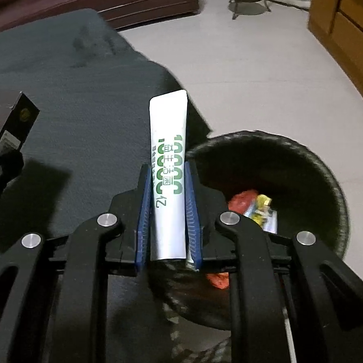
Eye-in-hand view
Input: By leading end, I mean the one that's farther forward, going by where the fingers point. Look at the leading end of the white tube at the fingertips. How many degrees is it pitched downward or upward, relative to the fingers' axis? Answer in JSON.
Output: {"direction": "up", "degrees": 38}
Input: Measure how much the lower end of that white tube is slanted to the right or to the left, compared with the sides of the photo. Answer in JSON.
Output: {"direction": "none", "degrees": 0}
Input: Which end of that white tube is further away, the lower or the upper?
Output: Upper.
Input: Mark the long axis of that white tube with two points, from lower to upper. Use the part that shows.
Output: 168,260 and 167,90
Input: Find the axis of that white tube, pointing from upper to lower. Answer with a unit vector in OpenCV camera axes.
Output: [0.03, 0.93, -0.36]
